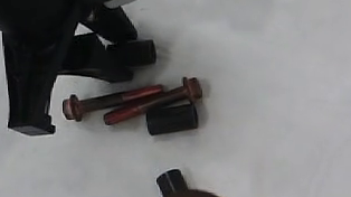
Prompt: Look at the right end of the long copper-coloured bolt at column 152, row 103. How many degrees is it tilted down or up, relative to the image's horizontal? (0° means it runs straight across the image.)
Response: Up by 20 degrees

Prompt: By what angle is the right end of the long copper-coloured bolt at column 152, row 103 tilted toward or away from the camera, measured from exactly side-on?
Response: Toward by 16 degrees

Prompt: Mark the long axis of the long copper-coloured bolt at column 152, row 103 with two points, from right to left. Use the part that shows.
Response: column 200, row 86 and column 104, row 121

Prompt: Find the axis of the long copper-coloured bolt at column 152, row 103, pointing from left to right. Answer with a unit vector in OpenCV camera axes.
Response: [0.92, -0.33, -0.23]

